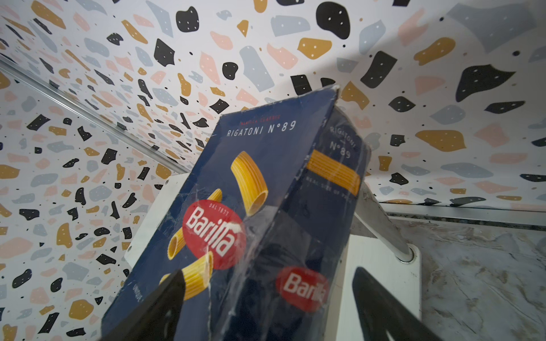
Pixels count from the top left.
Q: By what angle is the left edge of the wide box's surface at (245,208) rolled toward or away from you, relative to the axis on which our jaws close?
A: away by 40 deg
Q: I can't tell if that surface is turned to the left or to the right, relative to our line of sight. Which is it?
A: left
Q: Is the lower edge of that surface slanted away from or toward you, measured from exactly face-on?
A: toward
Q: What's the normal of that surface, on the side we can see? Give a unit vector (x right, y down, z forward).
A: [-0.63, -0.51, -0.59]
